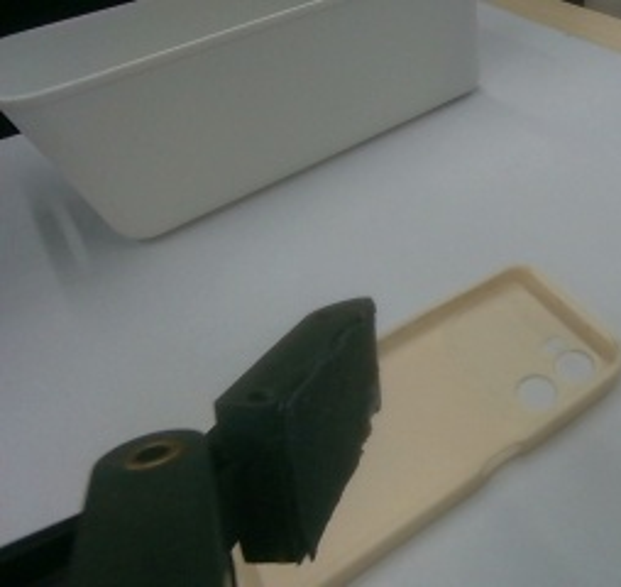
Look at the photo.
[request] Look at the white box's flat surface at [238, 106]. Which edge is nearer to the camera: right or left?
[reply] left
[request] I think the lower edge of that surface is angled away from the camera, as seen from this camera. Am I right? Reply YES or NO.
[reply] YES
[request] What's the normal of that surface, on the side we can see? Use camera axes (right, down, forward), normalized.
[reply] (0.39, 0.54, -0.75)
